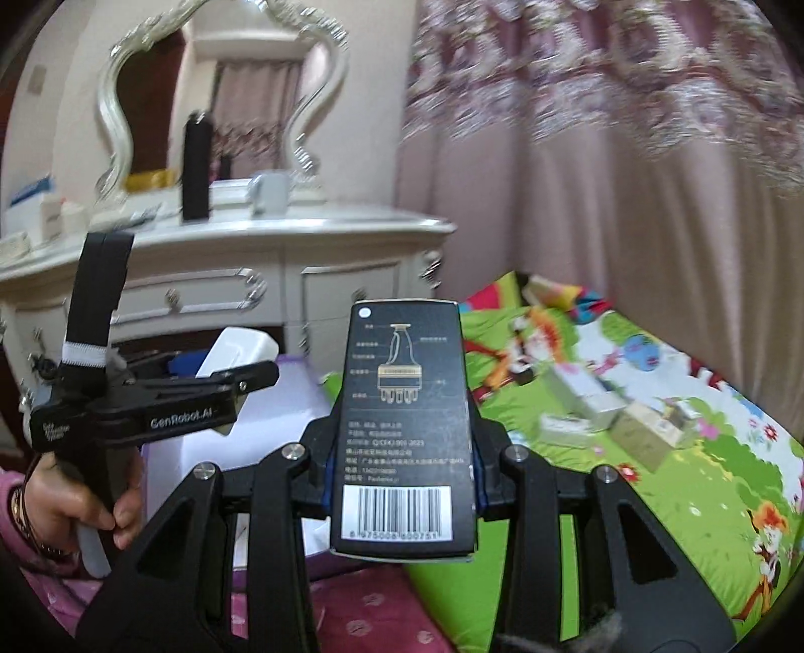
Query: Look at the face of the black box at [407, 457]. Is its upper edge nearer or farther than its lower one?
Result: Farther.
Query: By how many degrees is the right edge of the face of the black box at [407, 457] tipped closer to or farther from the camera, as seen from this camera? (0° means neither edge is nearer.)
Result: Closer to the camera by 1°.
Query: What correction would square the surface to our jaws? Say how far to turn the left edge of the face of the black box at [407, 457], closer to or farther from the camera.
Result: Turn it closer to the camera by 1°.
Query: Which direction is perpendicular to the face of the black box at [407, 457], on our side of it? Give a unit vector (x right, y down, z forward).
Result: (-0.03, -0.61, -0.79)
